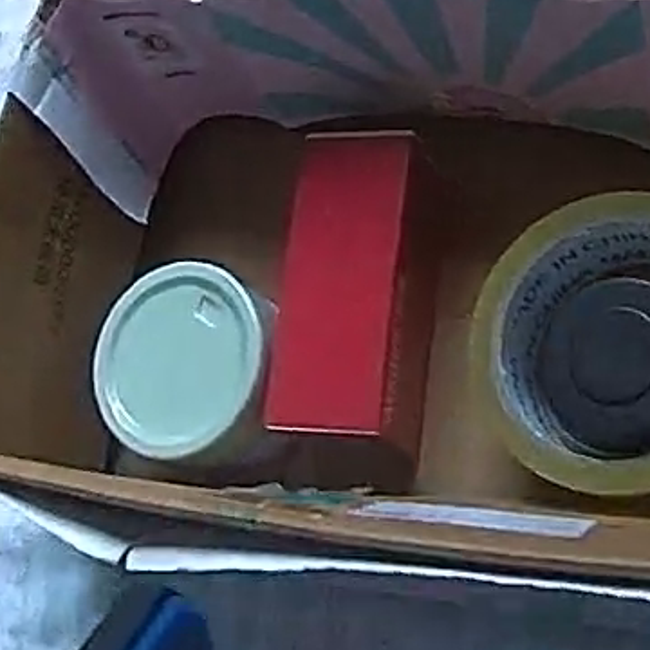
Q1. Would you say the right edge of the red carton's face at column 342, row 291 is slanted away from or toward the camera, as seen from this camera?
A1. Toward the camera.

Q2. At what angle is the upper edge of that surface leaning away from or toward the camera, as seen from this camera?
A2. 19 degrees away from the camera.

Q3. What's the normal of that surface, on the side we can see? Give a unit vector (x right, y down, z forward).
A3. x=-0.36, y=-0.27, z=-0.89

